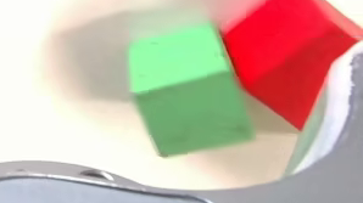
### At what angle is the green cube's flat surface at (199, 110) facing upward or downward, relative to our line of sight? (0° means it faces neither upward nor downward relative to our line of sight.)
38° downward

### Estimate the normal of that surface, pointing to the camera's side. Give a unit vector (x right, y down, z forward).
(0.09, 0.60, -0.79)

